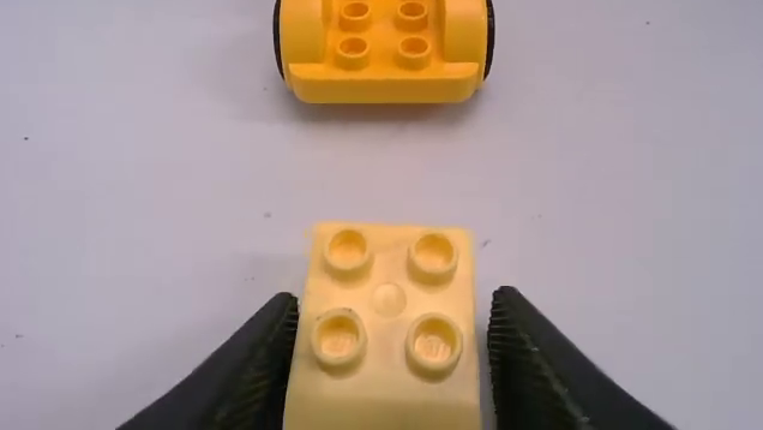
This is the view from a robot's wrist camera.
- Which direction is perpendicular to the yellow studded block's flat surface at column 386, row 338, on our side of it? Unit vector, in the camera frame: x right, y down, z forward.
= (-0.04, -0.48, -0.87)
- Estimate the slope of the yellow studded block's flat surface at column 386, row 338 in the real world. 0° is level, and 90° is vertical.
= 2°.
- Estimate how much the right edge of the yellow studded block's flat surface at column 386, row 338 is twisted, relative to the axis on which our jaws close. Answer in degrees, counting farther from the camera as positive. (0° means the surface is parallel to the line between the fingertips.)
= 0
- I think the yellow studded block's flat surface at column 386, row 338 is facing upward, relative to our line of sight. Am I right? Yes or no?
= Yes.
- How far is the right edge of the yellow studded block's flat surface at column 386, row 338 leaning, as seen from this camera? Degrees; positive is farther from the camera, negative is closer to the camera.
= -2
